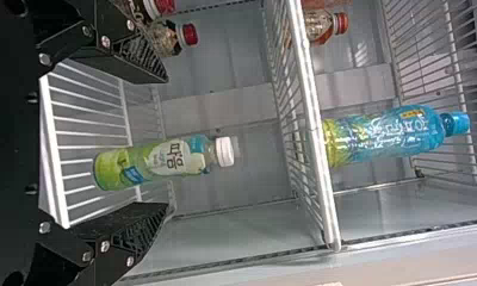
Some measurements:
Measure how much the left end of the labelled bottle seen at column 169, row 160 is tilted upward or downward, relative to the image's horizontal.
11° down.
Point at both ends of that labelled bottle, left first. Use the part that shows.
column 94, row 174 and column 232, row 148
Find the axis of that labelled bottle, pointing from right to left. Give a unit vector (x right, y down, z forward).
[-0.98, 0.18, 0.01]
